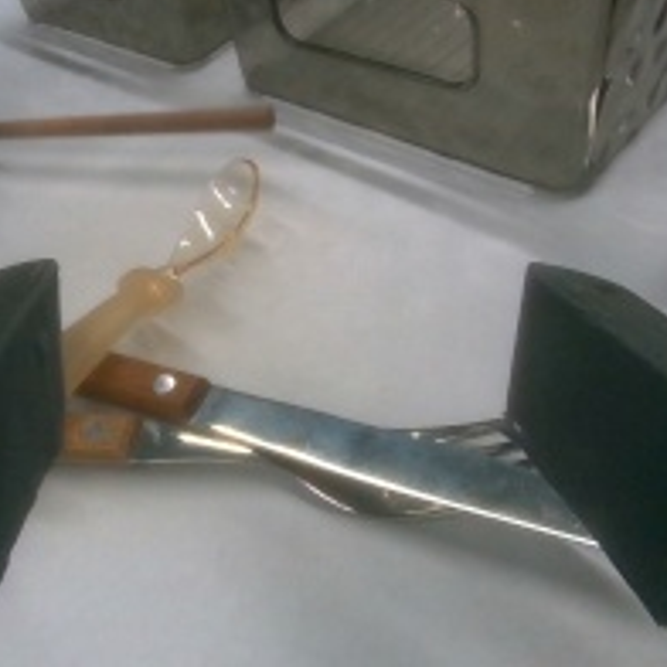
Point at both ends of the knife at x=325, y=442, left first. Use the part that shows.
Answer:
x=85, y=372 and x=597, y=519
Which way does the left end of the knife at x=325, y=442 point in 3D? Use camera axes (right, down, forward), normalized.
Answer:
(-0.94, -0.21, 0.25)
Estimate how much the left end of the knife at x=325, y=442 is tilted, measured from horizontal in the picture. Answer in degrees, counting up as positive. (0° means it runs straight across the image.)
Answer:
16
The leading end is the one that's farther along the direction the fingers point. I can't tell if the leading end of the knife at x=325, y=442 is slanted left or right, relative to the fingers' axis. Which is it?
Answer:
left
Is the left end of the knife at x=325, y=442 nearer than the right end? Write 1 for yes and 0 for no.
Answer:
0
